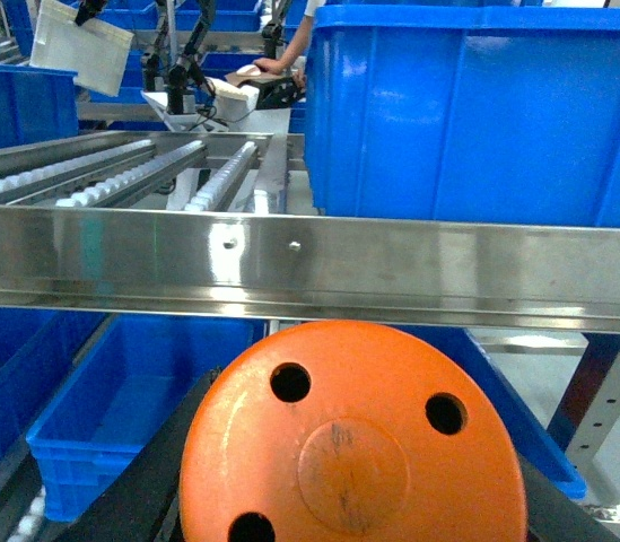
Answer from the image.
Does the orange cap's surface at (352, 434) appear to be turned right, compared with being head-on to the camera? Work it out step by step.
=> Normal (right, down, forward): (0.08, -0.32, -0.94)
Result: Yes.
